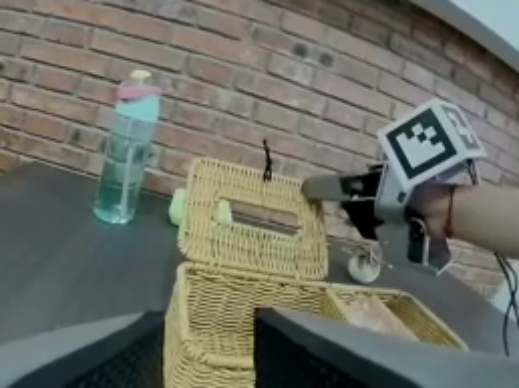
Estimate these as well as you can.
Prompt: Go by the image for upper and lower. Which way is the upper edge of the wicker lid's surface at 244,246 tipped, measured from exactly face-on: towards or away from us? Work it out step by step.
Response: Normal (right, down, forward): x=0.36, y=-0.31, z=-0.88
Result: away from us

